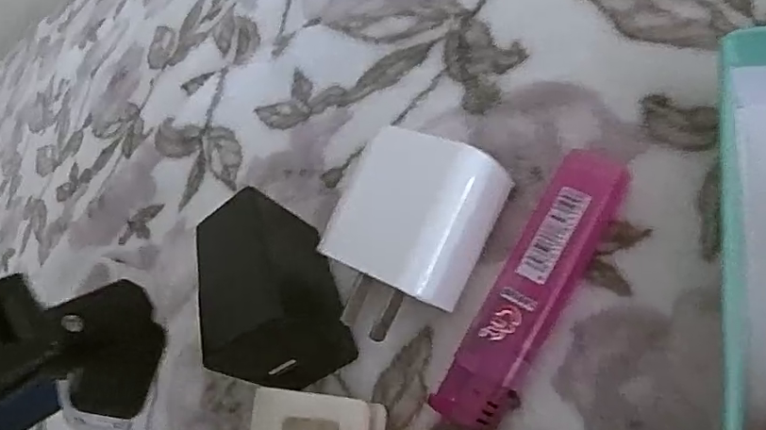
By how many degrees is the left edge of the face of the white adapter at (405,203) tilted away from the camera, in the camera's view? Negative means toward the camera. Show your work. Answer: Normal (right, down, forward): [-0.51, -0.31, -0.80]
Result: 30
